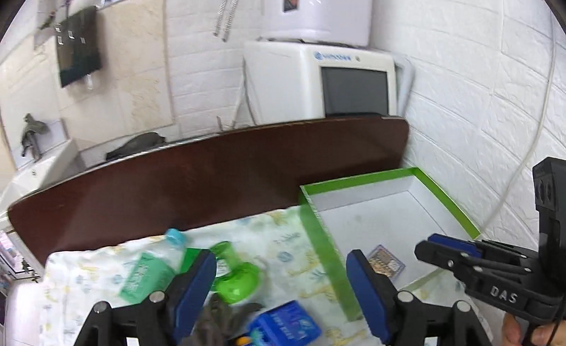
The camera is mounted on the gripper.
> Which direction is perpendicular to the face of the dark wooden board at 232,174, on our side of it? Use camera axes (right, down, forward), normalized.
x=0.35, y=0.50, z=-0.79
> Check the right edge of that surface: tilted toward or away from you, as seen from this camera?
away from me
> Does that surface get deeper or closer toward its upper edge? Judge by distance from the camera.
closer
